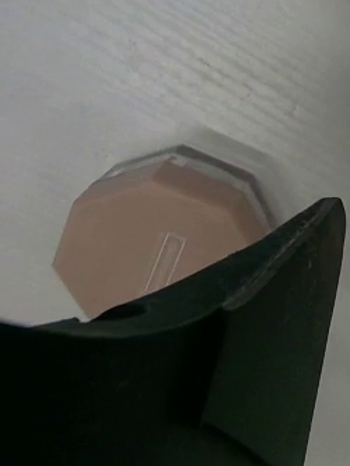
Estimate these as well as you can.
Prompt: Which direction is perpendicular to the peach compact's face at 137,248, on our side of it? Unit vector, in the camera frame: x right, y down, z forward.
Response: (-0.31, 0.49, -0.82)

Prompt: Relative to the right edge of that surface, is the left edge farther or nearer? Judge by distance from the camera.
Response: Farther.

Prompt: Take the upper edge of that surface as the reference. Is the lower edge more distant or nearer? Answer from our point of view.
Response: More distant.

